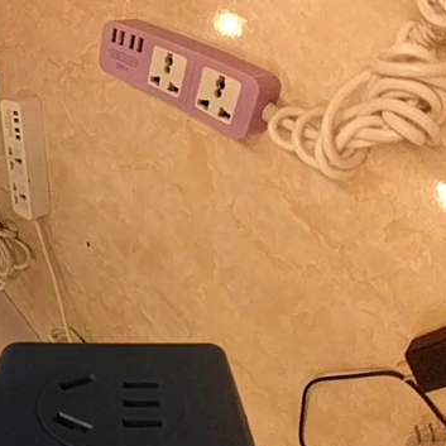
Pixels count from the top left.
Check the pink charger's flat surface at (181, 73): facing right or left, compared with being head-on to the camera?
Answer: left
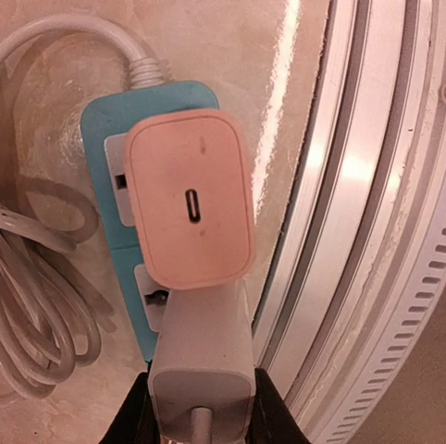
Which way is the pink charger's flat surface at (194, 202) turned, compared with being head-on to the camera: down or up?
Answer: down
